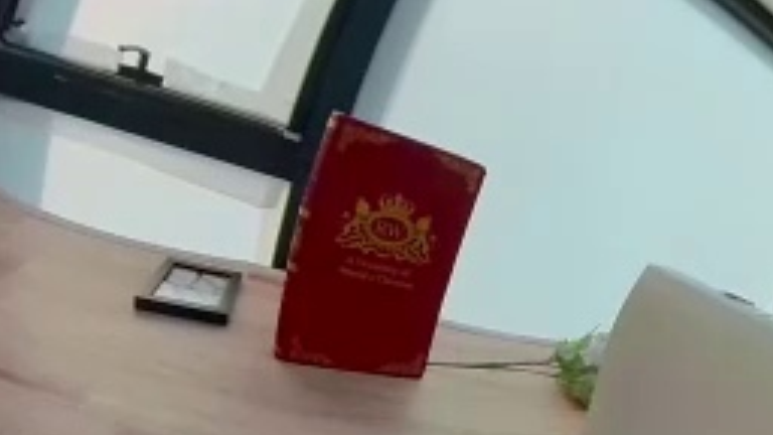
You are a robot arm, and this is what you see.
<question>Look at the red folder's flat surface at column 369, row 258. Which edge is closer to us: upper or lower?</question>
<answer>upper</answer>
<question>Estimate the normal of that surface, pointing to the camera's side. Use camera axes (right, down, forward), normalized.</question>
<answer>[0.06, 0.18, -0.98]</answer>
